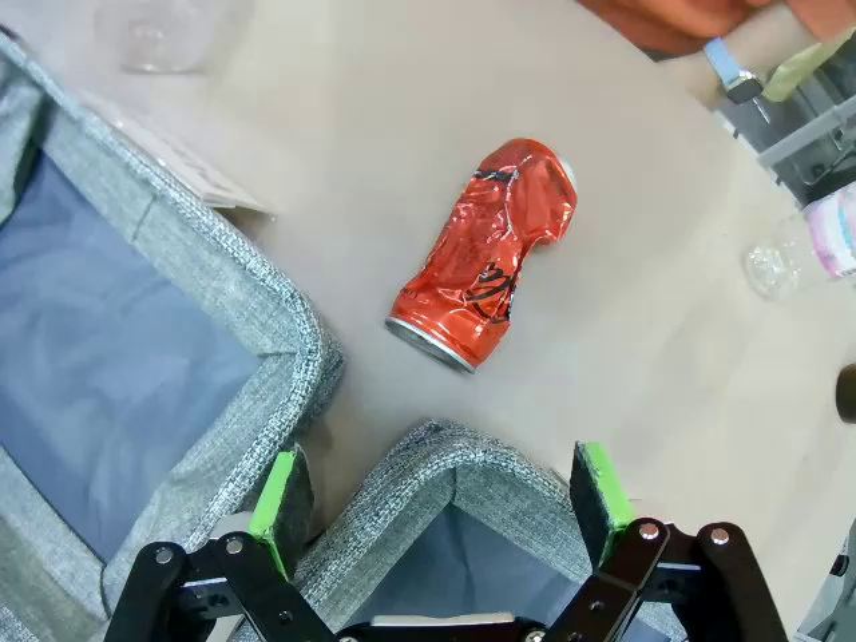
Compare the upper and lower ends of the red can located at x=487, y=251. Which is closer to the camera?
lower
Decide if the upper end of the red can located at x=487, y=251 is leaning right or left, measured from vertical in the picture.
right
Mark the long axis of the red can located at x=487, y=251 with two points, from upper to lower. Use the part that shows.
x=545, y=147 and x=429, y=354
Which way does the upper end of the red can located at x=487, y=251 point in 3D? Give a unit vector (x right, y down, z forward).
x=0.48, y=-0.84, z=0.25
